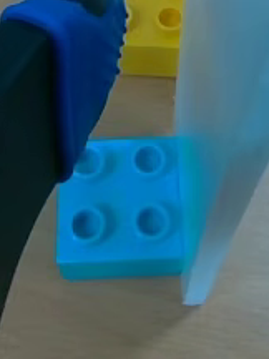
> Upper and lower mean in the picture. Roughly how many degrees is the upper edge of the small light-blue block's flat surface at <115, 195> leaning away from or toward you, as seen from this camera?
Away by 14°.
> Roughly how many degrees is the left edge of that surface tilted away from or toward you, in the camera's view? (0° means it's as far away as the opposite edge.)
Away by 1°.
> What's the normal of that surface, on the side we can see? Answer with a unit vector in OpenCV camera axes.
x=0.01, y=-0.26, z=-0.97
